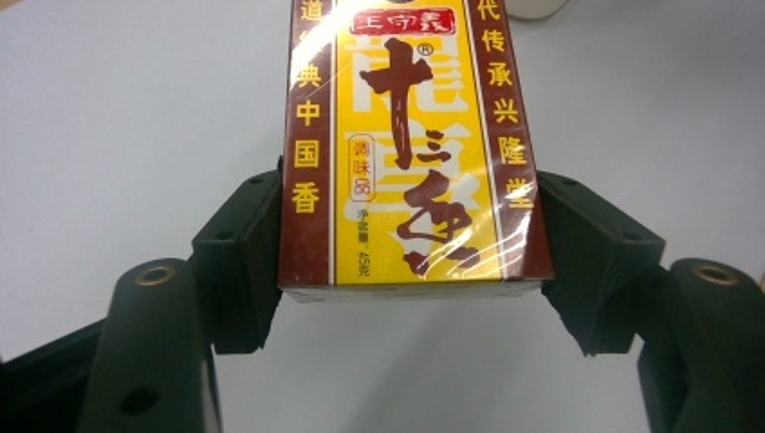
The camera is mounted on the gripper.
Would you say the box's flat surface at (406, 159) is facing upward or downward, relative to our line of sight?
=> Up.
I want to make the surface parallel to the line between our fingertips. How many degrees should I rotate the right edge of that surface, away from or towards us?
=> Turn it 1° towards us.
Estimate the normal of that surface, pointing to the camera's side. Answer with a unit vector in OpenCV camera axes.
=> [0.02, -0.32, -0.95]
